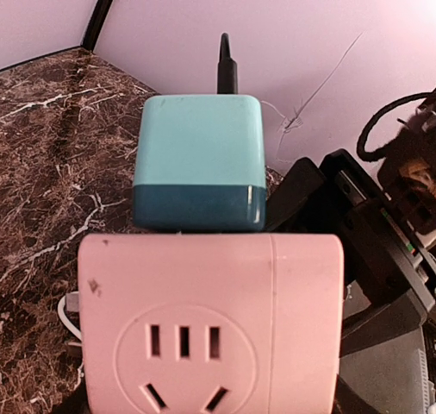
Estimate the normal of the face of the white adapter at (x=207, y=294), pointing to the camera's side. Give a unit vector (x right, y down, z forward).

x=-0.01, y=-0.13, z=-0.99

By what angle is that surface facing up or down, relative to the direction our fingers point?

31 degrees up

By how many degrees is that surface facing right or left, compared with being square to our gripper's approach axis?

2 degrees left

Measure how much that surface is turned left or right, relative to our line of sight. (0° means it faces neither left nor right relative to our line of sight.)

2 degrees left

